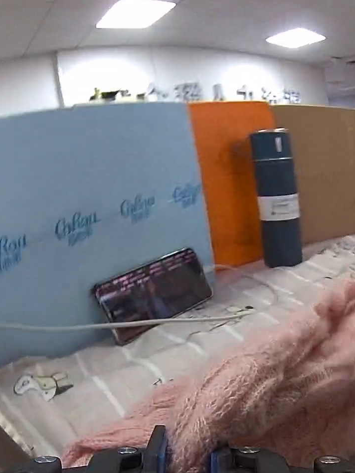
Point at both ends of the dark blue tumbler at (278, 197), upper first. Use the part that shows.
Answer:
(268, 129) and (286, 266)
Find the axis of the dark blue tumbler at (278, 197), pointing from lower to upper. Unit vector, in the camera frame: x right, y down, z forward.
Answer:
x=-0.18, y=-0.97, z=-0.18
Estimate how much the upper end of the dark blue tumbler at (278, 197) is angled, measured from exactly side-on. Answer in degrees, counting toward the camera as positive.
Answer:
7
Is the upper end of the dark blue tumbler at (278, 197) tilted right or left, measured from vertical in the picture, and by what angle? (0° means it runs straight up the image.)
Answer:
7 degrees left.
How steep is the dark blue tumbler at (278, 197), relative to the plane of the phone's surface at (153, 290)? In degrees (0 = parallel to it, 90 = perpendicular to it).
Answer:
23 degrees.
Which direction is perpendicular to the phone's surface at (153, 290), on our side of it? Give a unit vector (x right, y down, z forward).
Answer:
x=0.57, y=-0.37, z=-0.73
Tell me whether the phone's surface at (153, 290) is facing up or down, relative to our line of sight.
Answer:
Up.
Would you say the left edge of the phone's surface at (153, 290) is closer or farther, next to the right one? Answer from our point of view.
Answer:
Closer.
